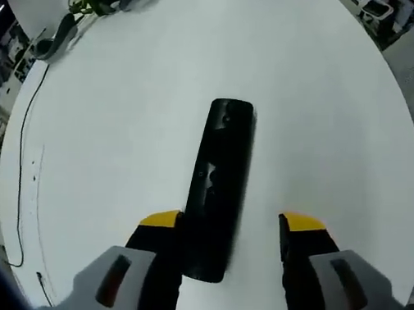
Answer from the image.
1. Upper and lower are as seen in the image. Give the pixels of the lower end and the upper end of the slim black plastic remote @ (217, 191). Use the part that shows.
(201, 280) and (234, 99)
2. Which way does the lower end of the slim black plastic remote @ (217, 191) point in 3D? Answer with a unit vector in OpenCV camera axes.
(-0.21, 0.94, -0.26)
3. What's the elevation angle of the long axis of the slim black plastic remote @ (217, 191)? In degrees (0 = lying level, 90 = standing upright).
3 degrees
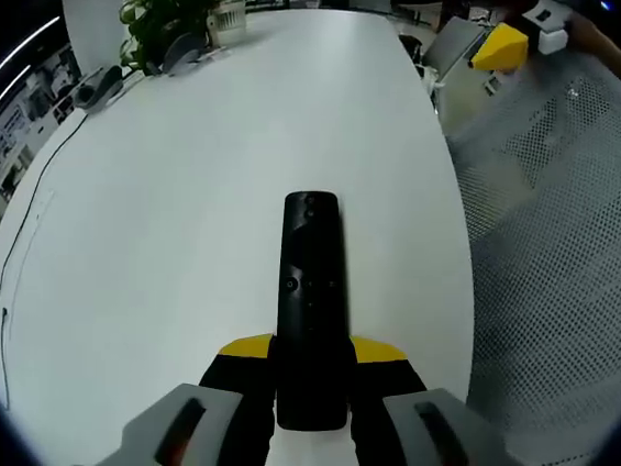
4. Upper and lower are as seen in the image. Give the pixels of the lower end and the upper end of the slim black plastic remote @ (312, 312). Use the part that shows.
(310, 430) and (314, 191)
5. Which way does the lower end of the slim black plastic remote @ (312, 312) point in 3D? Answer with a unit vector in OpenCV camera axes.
(-0.02, 0.87, -0.49)
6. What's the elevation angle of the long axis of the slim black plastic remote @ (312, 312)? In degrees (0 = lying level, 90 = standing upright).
1 degree
